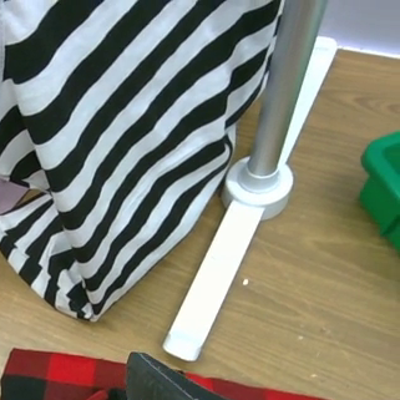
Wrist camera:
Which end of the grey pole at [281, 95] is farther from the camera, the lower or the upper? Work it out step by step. Ends: lower [260, 177]; upper [308, 0]
Axis, upper to lower (right, down, forward): (-0.04, 0.58, 0.82)
Result: Lower
